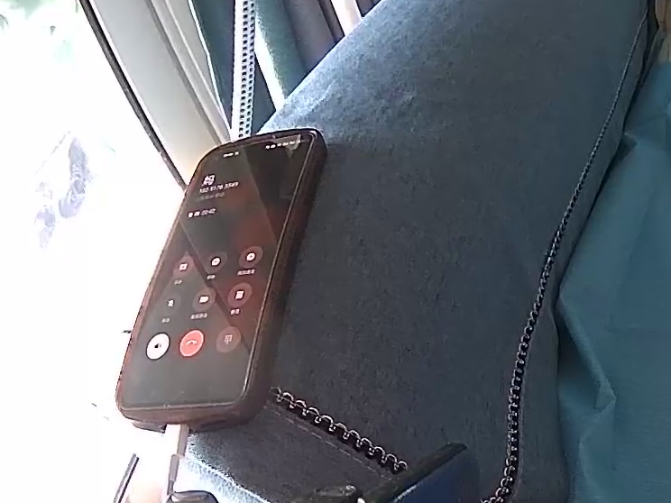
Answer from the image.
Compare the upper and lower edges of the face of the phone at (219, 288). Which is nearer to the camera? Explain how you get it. Normal (right, down, forward): x=-0.33, y=-0.66, z=-0.67
Result: Lower.
